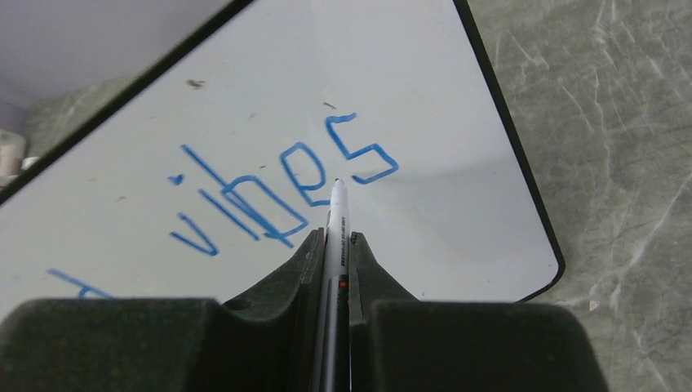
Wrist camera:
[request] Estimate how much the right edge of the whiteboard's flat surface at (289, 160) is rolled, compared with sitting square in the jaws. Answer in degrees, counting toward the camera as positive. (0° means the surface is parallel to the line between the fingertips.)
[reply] -9
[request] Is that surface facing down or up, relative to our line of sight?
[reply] down
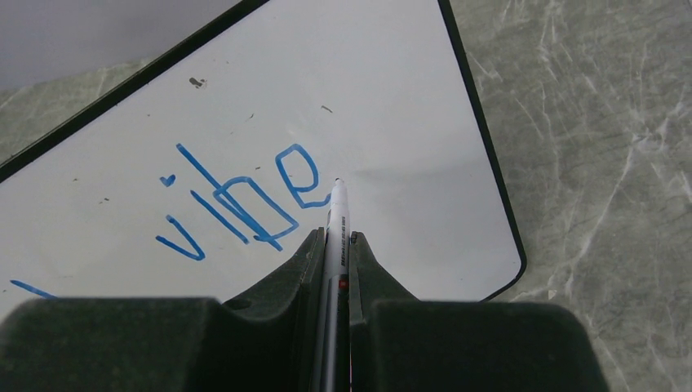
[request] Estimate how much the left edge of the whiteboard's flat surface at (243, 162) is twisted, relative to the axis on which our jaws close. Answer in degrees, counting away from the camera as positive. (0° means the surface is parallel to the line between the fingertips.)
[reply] -17
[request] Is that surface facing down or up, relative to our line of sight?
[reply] down
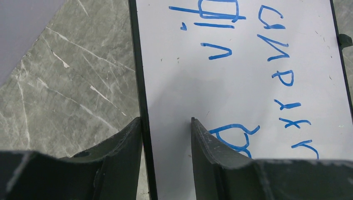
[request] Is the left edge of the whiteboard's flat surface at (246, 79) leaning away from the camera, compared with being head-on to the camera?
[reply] no
